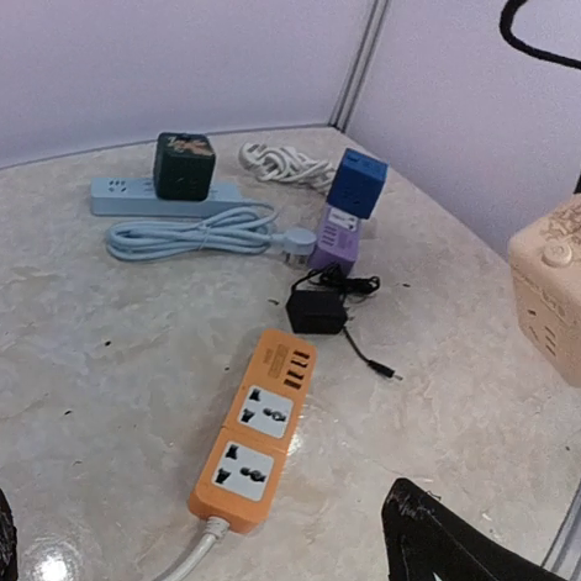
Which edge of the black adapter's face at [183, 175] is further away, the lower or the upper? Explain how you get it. Normal (right, down, forward): x=0.25, y=0.72, z=-0.65
Result: the lower edge
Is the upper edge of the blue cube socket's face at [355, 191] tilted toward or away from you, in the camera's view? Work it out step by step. Normal (right, down, forward): x=-0.28, y=0.58, z=-0.77
Result: toward me
